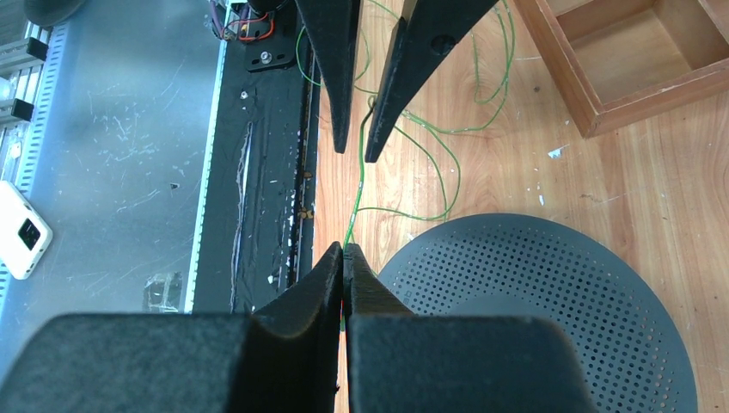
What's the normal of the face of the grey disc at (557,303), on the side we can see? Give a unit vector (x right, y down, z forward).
(-0.34, -0.21, -0.92)
